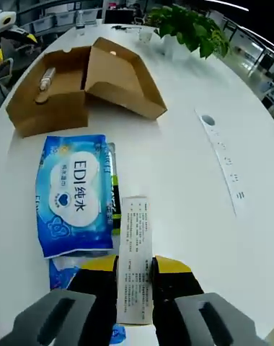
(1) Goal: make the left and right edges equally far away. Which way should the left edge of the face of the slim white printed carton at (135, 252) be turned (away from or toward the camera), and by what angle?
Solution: turn it 2° away from the camera
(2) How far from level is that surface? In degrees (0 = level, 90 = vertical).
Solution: 19°
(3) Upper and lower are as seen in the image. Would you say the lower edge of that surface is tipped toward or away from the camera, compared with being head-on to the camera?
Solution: toward the camera
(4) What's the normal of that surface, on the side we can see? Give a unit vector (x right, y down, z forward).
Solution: (0.05, -0.69, -0.72)
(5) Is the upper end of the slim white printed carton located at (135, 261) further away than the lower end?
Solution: yes
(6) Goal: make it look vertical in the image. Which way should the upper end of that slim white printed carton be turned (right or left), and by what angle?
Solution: 0°
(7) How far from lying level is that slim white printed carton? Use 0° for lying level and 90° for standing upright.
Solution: 17°
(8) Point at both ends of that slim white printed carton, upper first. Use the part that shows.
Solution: (135, 196) and (134, 325)
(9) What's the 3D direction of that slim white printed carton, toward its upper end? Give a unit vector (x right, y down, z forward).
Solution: (-0.01, -0.73, 0.68)
